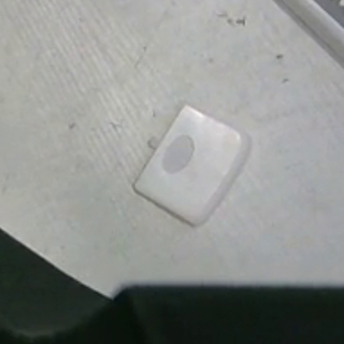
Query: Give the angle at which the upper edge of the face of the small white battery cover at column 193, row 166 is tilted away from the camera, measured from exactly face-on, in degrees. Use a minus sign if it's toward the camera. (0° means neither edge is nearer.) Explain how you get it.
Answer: Normal (right, down, forward): x=0.10, y=-0.12, z=-0.99
Result: 8
